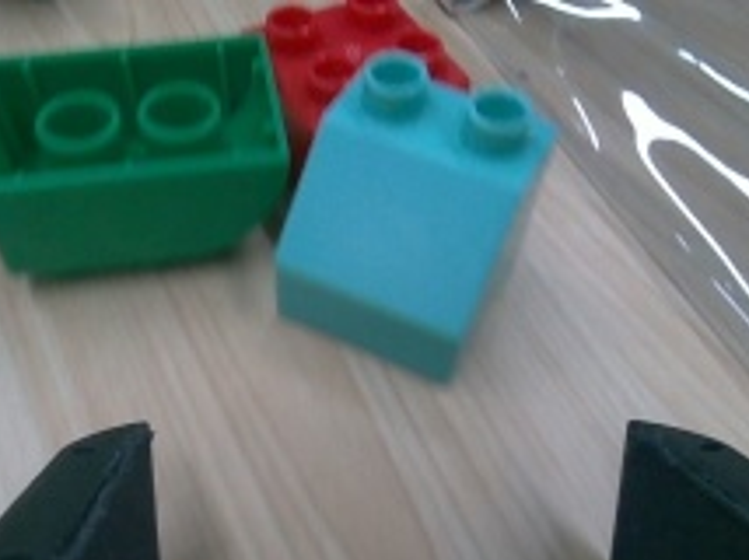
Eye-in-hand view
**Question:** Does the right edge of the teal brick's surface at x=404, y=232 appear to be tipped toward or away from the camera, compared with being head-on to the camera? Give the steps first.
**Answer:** Normal (right, down, forward): (-0.26, 0.08, -0.96)
Result: Toward the camera.

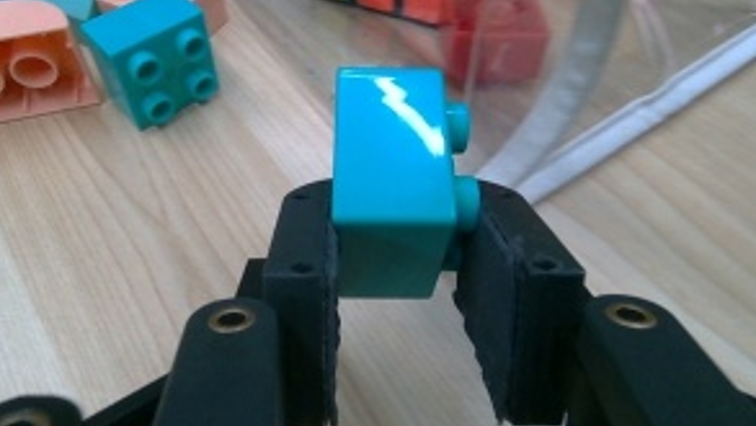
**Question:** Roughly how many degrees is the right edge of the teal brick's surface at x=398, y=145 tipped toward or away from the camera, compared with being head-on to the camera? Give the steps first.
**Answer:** Normal (right, down, forward): (0.02, -0.37, -0.93)
Result: Away from the camera by 4 deg.

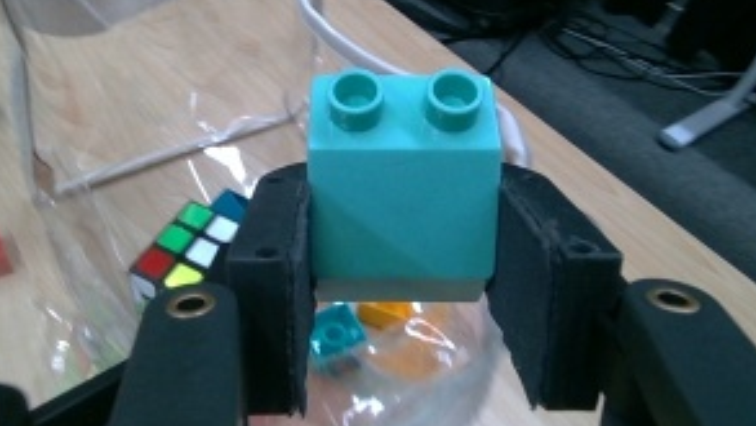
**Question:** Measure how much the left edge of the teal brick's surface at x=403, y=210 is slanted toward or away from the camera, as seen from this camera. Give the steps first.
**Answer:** Normal (right, down, forward): (0.02, 0.34, -0.94)
Result: Toward the camera by 4 deg.

